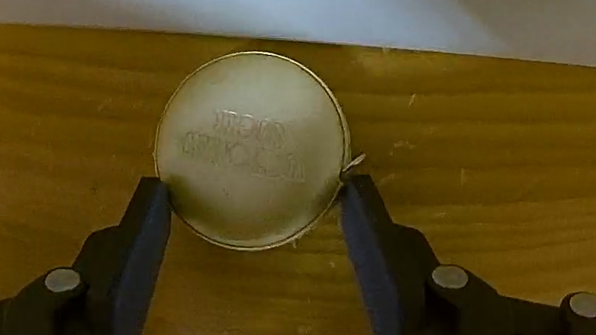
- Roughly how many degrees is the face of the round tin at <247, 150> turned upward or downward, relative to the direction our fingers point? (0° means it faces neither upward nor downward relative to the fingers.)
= 29 degrees upward.
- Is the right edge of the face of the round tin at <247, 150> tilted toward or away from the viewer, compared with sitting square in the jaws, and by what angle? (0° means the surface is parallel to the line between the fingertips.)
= 11 degrees toward the viewer.
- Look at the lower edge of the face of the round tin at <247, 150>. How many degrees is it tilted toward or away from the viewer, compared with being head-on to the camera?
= 4 degrees toward the viewer.
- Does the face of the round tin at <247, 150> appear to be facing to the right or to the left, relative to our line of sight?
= To the left.
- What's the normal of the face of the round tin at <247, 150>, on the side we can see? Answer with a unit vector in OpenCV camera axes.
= x=-0.11, y=-0.03, z=-0.99
